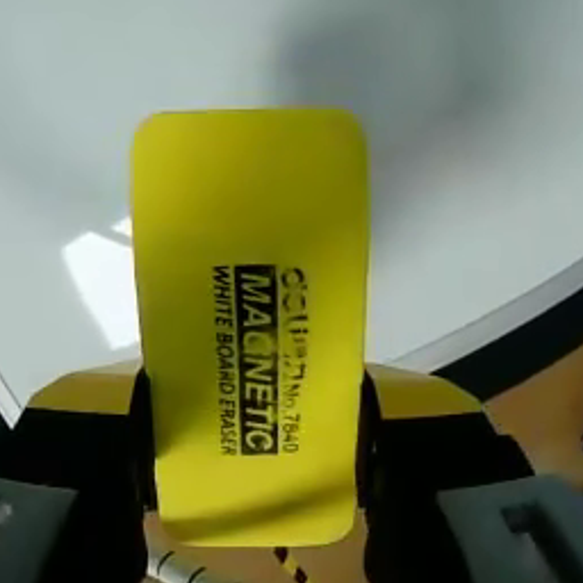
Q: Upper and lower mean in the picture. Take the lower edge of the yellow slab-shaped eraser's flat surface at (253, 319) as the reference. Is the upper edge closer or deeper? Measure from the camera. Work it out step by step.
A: Normal (right, down, forward): (0.07, 0.23, -0.97)
Result: closer
